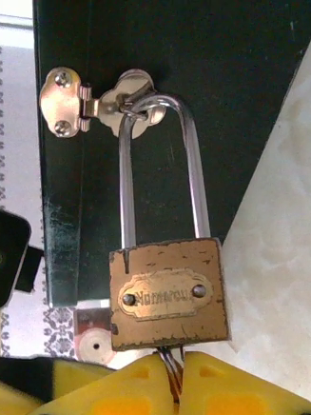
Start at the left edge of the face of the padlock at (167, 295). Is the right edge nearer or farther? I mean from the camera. Nearer.
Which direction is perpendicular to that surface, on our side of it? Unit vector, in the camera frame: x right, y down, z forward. x=-0.23, y=-0.27, z=-0.94
